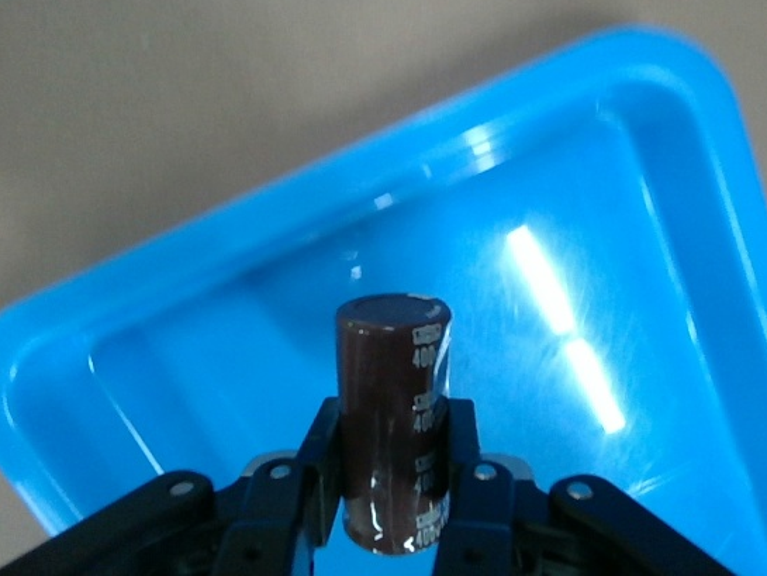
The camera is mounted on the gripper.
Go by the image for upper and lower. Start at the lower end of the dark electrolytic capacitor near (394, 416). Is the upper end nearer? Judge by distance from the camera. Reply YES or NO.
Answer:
YES
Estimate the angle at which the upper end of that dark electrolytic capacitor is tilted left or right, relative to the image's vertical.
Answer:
Left by 1°
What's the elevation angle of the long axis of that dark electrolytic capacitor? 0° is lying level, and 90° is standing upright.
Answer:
1°
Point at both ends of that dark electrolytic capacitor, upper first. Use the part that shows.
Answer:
(392, 295) and (396, 554)
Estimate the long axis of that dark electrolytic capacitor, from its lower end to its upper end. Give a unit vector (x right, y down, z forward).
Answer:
(-0.02, -0.96, -0.27)
